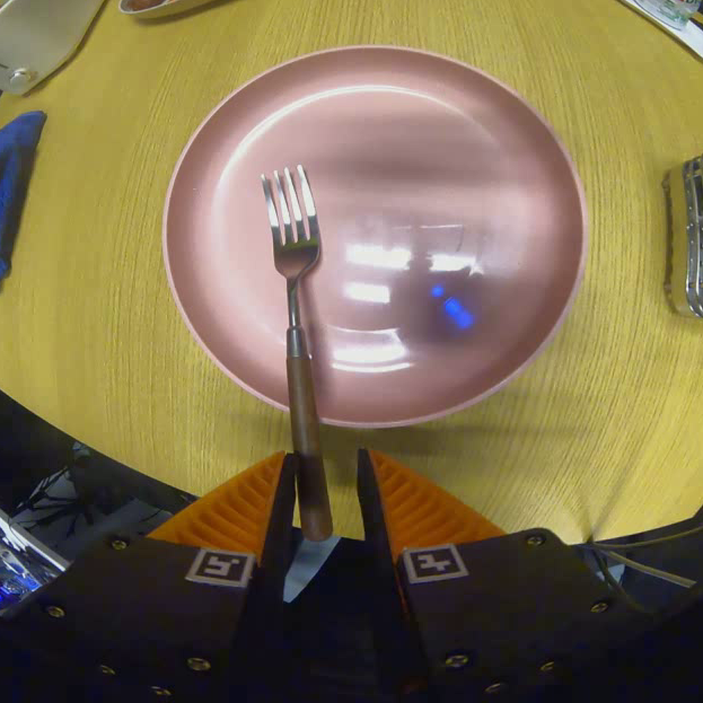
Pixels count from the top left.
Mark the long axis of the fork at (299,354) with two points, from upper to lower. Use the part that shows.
(290,165) and (317,540)
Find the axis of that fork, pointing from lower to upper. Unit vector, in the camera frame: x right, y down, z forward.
[-0.09, -0.98, 0.18]
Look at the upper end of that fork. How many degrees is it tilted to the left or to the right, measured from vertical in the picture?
4° left.
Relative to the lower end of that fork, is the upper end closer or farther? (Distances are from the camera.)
Farther.
